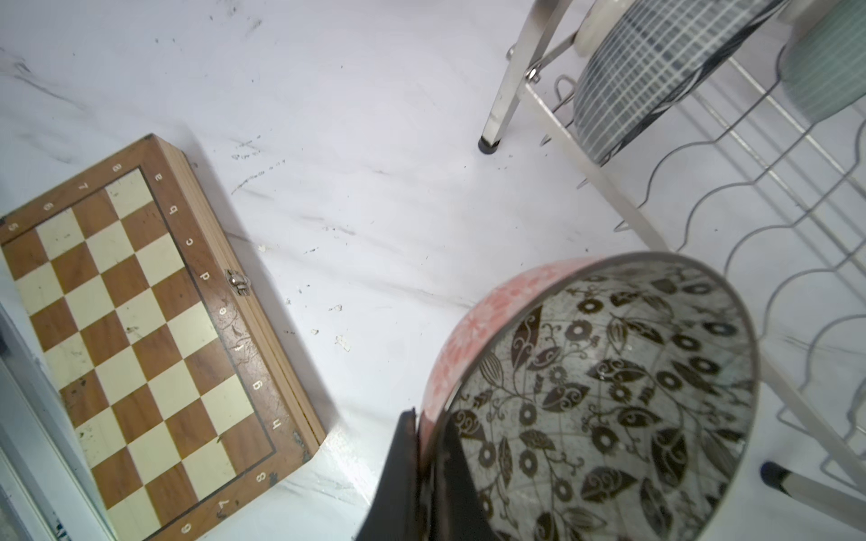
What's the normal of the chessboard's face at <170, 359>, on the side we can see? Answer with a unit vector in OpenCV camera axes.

x=0.04, y=-0.11, z=-0.99

